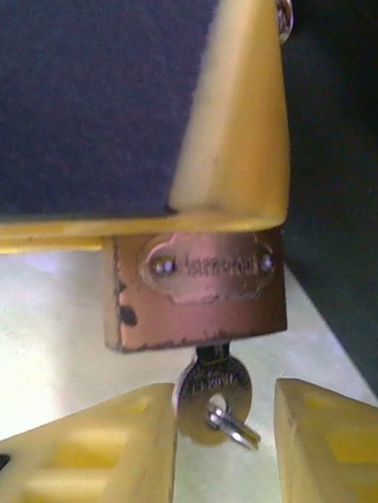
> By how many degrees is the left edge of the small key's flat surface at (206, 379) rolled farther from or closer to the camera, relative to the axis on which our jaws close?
closer by 30°
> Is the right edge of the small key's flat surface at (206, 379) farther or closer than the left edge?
farther
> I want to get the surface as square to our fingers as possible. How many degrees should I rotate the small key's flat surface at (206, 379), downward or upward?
turn it down by 9°
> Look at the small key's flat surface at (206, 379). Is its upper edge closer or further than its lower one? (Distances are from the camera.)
closer
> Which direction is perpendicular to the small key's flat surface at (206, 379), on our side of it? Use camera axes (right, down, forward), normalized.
[0.44, 0.27, -0.86]
